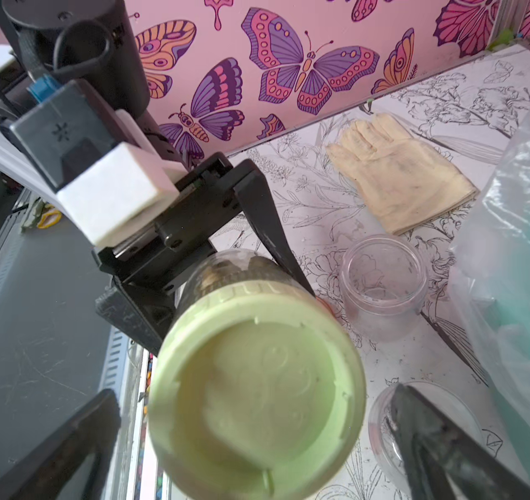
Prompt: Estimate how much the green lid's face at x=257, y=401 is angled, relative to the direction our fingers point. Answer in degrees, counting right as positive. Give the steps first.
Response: Normal (right, down, forward): (0.11, 0.15, -0.98)
Fingers: (-0.02, -0.46, 0.89)
Result: 5

